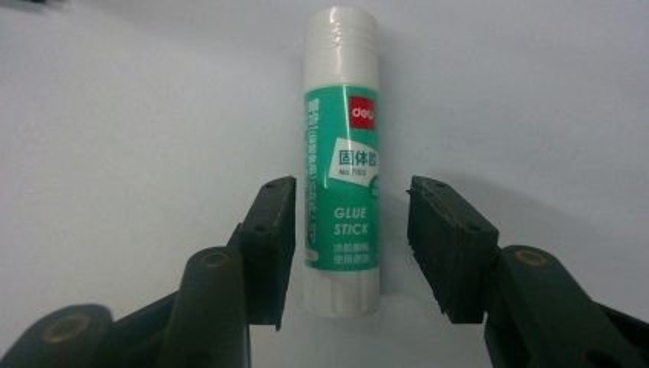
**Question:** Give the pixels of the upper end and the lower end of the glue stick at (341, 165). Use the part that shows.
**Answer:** (337, 6) and (344, 316)

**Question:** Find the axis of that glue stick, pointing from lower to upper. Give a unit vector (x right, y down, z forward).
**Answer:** x=-0.02, y=-1.00, z=0.03

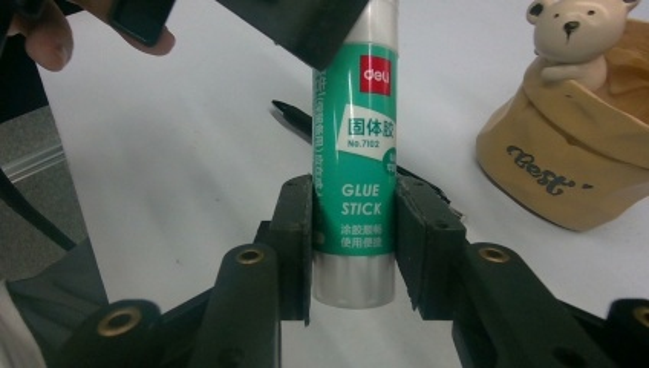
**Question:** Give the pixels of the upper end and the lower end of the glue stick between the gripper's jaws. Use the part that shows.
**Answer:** (362, 0) and (350, 308)

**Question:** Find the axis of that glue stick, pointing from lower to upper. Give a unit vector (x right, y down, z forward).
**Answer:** x=0.03, y=-0.99, z=-0.11

